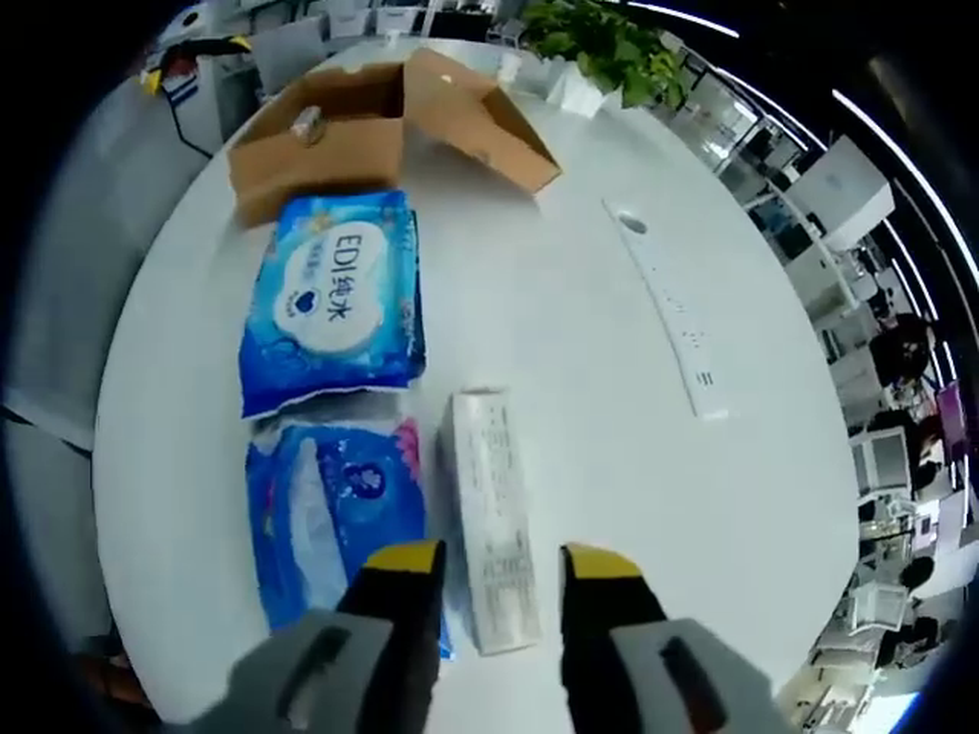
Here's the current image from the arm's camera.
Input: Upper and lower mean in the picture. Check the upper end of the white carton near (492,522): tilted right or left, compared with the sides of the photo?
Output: Left
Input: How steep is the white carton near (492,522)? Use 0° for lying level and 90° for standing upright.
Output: 0 deg
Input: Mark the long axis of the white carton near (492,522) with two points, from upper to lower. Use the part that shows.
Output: (474,390) and (514,651)
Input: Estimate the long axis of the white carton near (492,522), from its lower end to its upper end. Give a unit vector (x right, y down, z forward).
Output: (-0.13, -0.91, 0.39)
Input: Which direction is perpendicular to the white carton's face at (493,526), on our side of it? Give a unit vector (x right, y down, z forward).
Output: (0.26, -0.41, -0.87)
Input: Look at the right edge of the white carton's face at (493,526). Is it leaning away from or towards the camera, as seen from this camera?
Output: Away from the camera
